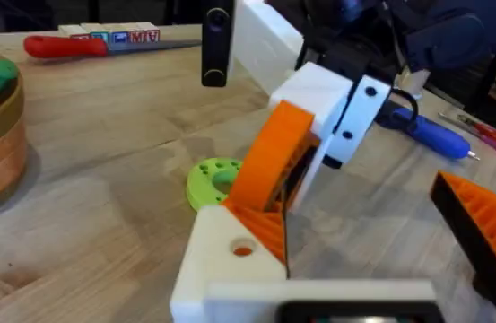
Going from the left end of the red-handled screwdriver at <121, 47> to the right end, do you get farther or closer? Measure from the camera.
farther
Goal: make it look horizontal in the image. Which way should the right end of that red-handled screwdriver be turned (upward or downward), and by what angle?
turn it down by 2 degrees
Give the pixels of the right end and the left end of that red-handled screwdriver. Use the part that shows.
<200, 44> and <24, 50>
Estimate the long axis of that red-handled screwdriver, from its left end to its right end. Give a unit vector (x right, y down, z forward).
[0.63, -0.30, 0.72]
